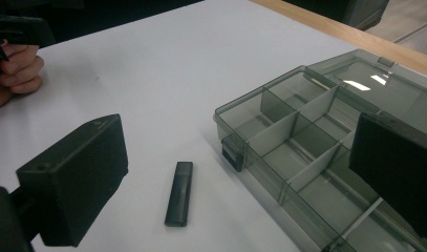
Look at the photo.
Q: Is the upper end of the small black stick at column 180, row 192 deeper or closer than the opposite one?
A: Deeper.
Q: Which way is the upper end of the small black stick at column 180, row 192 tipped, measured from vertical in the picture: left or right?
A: Right.
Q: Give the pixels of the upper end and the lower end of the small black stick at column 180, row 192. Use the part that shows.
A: column 186, row 161 and column 174, row 227
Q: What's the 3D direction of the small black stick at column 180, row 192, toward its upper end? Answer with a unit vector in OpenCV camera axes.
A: x=0.08, y=-0.74, z=0.66
